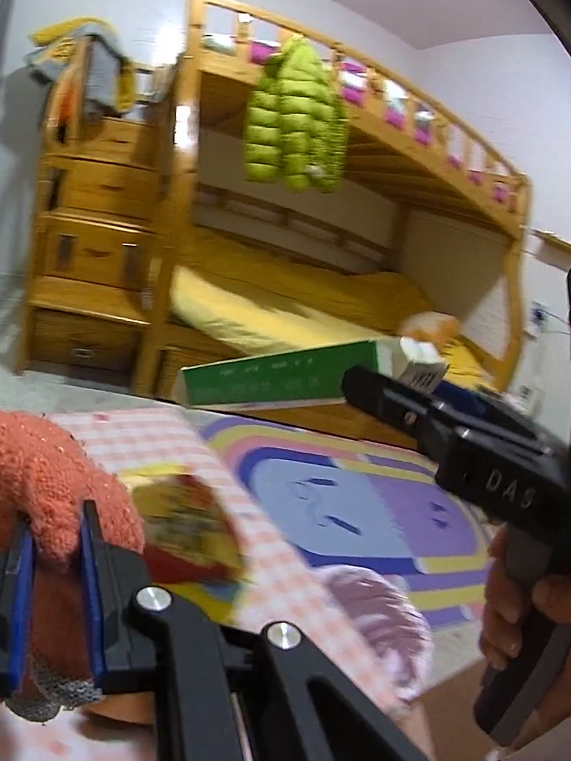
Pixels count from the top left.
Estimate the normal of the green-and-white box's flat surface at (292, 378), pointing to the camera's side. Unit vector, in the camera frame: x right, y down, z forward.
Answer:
[-0.58, 0.07, -0.81]
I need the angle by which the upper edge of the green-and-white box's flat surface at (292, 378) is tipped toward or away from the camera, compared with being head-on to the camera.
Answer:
4 deg toward
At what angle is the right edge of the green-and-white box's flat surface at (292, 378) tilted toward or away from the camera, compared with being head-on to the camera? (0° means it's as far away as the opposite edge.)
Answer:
34 deg toward
